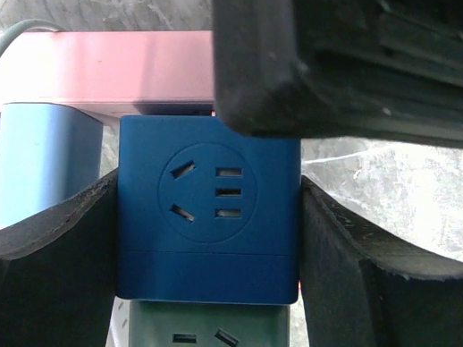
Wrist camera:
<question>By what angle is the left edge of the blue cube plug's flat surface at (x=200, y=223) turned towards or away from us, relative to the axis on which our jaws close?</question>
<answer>3° away from us</answer>
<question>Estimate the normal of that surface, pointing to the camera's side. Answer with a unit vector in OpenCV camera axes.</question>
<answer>(-0.04, -0.02, -1.00)</answer>
